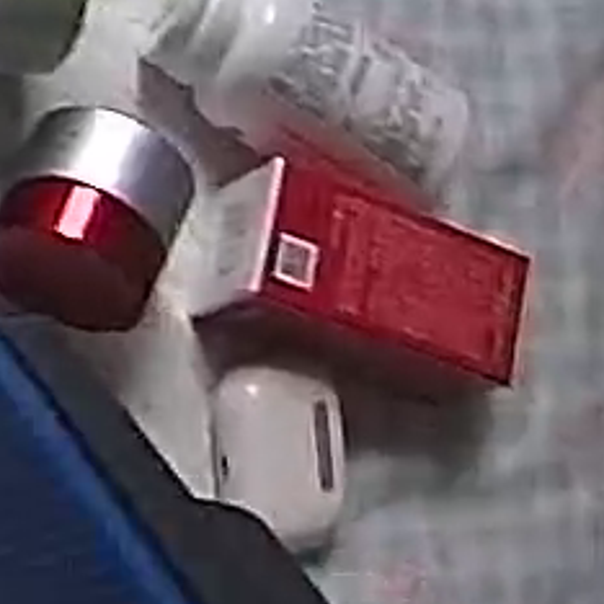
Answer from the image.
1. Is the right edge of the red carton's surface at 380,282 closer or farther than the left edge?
Farther.
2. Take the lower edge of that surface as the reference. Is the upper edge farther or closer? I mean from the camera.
Farther.
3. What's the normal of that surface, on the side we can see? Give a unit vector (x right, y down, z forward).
x=0.54, y=-0.14, z=-0.83
